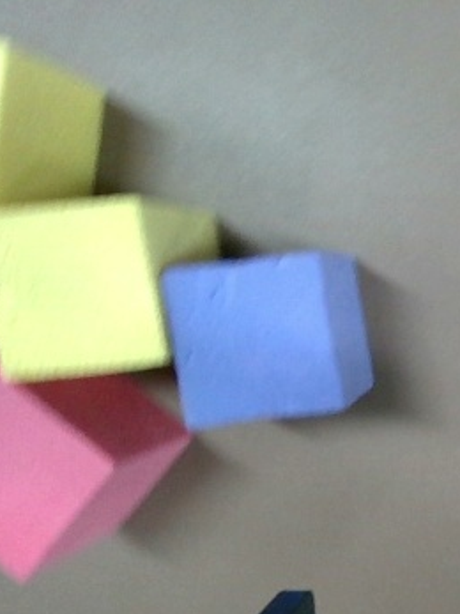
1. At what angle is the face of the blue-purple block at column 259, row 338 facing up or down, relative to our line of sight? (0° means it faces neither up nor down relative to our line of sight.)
4° down
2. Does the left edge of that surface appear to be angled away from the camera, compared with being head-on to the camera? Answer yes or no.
Yes
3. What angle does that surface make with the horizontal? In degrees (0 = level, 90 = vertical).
1°
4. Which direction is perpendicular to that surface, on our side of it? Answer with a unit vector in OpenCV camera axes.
x=-0.37, y=0.03, z=-0.93
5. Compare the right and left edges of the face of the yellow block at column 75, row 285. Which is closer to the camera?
Right
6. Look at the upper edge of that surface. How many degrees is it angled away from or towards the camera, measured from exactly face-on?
0°
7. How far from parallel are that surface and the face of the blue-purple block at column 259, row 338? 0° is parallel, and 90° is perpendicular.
1°
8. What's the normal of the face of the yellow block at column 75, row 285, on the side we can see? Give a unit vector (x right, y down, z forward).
x=-0.37, y=0.02, z=-0.93
